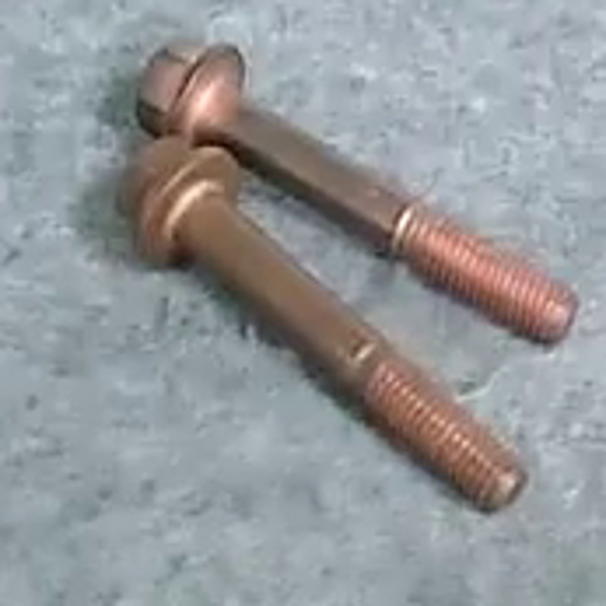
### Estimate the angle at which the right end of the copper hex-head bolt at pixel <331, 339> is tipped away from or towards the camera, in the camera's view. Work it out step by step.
Ends: right <513, 500>; left <133, 162>
Axis, left to right (right, down, forward): x=0.69, y=0.60, z=-0.40
Result: towards the camera by 23 degrees

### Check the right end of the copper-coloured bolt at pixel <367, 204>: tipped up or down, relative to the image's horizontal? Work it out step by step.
Ends: right <567, 331>; left <148, 64>
Result: down

